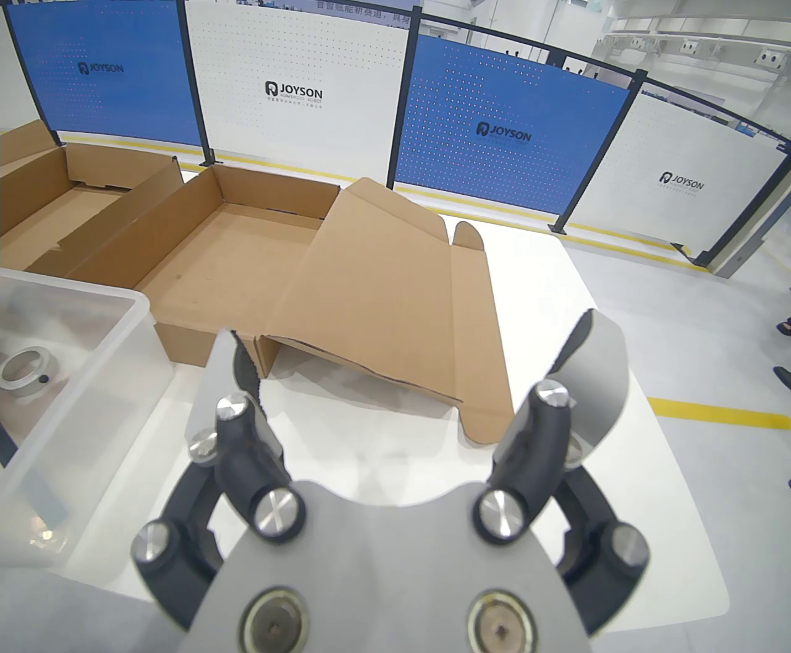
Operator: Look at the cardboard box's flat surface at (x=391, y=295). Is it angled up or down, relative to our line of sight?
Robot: Up.
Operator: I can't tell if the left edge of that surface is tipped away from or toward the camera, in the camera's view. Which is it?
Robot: Toward the camera.
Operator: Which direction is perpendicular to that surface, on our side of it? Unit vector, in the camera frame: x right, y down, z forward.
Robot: (0.43, -0.59, -0.69)
